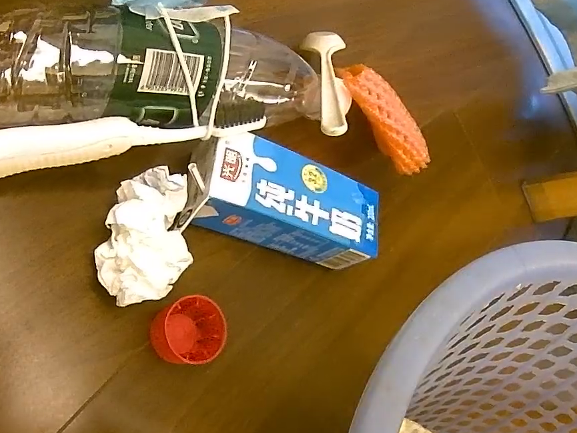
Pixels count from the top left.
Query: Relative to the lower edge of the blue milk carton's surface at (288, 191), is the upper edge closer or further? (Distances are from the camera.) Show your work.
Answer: Normal (right, down, forward): x=0.59, y=-0.31, z=-0.74
Result: further
